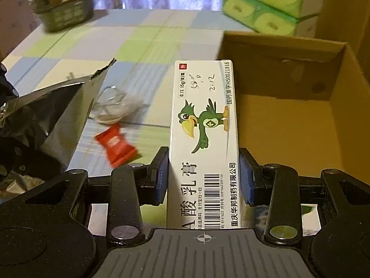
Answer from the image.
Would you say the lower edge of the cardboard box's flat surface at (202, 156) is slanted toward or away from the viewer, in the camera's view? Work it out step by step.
Normal (right, down, forward): (-0.07, -0.36, -0.93)
Result: Toward

